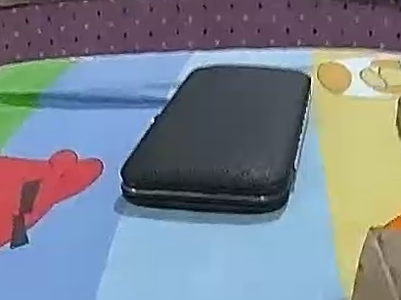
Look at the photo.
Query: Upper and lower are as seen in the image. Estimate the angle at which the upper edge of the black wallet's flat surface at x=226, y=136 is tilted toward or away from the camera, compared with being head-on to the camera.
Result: 63 degrees away from the camera
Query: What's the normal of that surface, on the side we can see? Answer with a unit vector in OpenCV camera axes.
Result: [-0.04, -0.88, -0.48]
